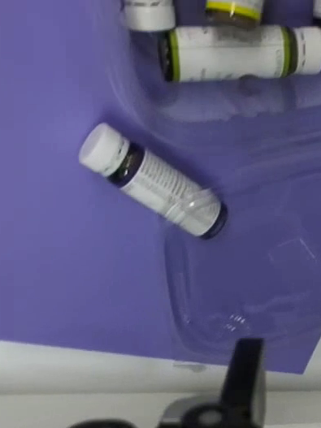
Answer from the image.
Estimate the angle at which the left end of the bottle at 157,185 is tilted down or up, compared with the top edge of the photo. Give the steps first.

Ends: left 86,138; right 222,228
Result: up by 34 degrees

